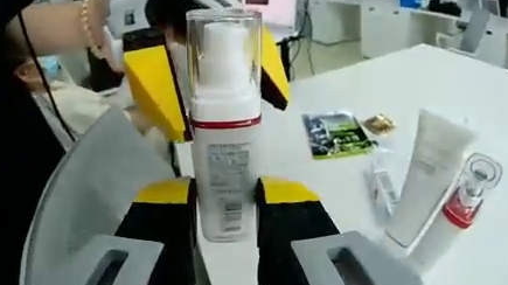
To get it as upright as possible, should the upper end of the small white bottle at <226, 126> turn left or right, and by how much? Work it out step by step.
Ends: upper <225, 10>; lower <226, 241>
Axis, lower to upper (right, down, forward): (0.03, -0.88, -0.47)
Up: (-0.08, -0.81, -0.59)
Result: Turn it 8° left

